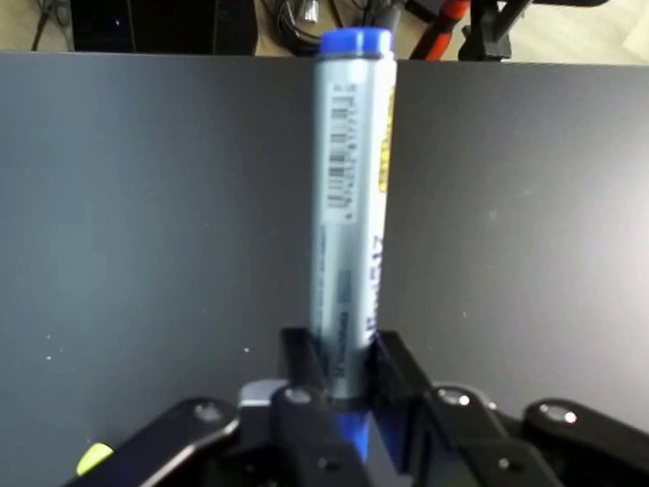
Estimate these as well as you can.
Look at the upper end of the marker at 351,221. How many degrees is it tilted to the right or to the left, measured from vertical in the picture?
3 degrees right

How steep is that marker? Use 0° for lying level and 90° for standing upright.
35 degrees

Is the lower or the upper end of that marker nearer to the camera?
upper

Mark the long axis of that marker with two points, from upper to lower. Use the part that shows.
362,28 and 341,399

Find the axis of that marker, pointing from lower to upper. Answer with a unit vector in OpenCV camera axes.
(0.03, -0.96, -0.28)

